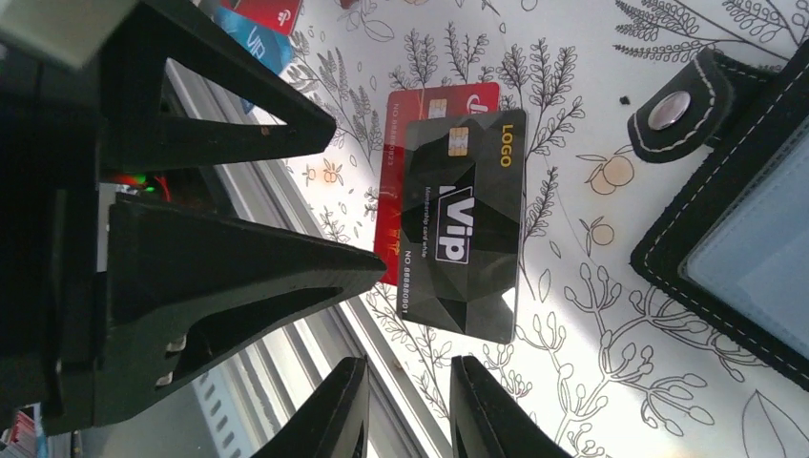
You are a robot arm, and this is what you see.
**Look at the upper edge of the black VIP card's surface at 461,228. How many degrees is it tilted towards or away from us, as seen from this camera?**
0 degrees

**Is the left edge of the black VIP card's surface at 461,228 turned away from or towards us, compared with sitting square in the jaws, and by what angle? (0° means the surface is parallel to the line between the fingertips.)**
35 degrees away from us

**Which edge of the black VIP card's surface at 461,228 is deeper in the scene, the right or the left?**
the left edge

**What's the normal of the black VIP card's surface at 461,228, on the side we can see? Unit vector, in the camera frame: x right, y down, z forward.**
[-0.61, -0.01, -0.80]

